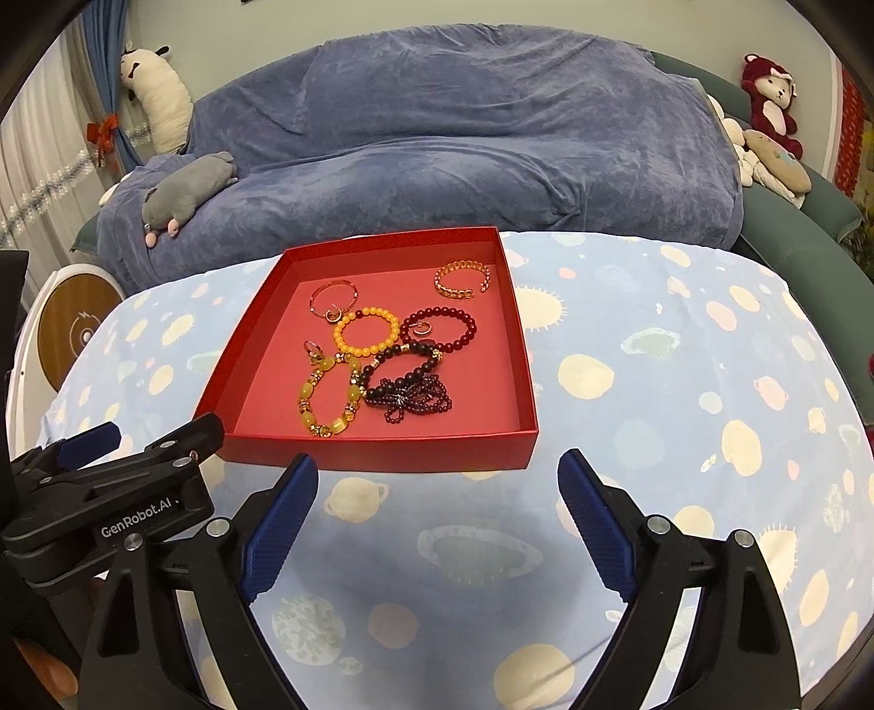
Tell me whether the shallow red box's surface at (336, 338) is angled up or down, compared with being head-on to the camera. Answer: Up
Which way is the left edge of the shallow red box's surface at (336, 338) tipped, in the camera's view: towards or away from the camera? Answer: Away
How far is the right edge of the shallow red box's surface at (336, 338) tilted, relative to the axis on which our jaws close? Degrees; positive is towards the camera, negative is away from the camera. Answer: 6
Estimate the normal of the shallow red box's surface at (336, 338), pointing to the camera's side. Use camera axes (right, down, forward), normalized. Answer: (-0.10, -0.67, -0.74)
